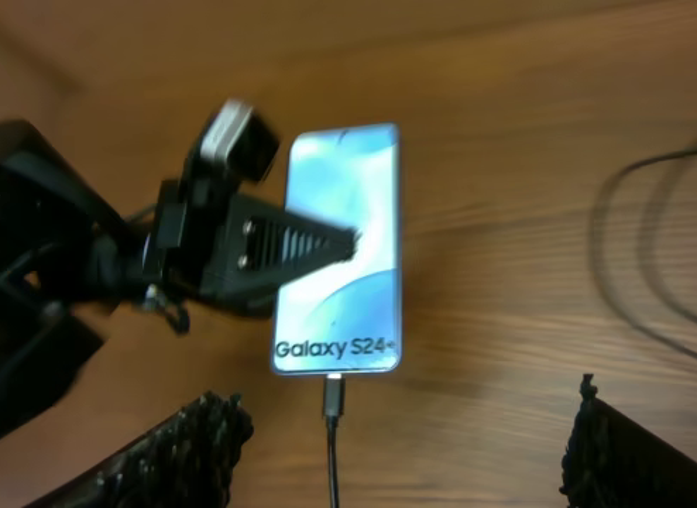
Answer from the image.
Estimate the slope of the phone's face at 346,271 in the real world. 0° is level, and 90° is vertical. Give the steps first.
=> Normal (right, down, forward): (-0.30, -0.34, -0.89)
Up: (-0.45, -0.34, -0.83)
Result: 9°
